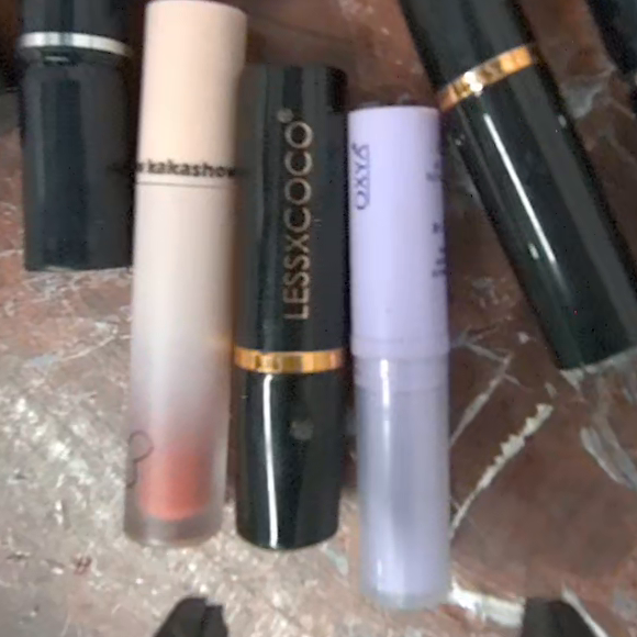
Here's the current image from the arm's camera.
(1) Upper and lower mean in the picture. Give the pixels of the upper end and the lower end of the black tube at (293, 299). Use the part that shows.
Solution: (295, 63) and (291, 551)
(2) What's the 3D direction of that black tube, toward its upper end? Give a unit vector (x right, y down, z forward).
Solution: (0.00, -0.99, -0.10)
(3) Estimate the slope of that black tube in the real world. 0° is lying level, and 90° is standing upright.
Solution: 2 degrees
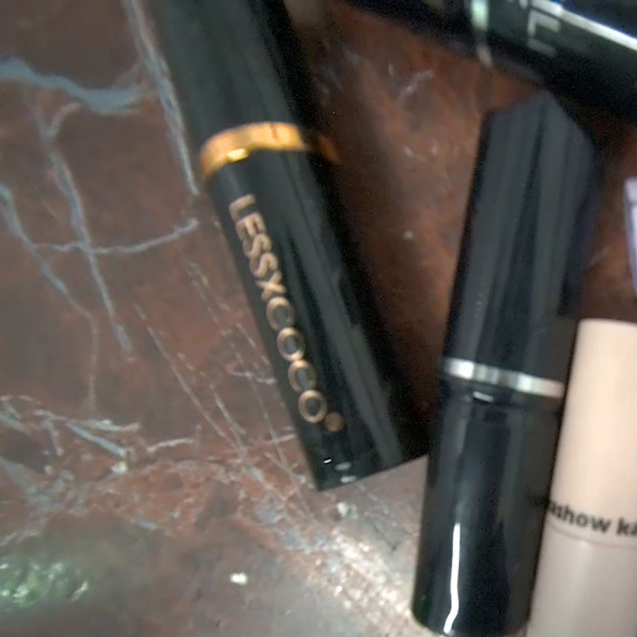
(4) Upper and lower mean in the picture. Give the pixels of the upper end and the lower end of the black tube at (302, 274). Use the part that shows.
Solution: (202, 0) and (374, 472)
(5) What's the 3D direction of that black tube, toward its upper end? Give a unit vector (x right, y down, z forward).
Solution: (-0.28, -0.92, 0.27)
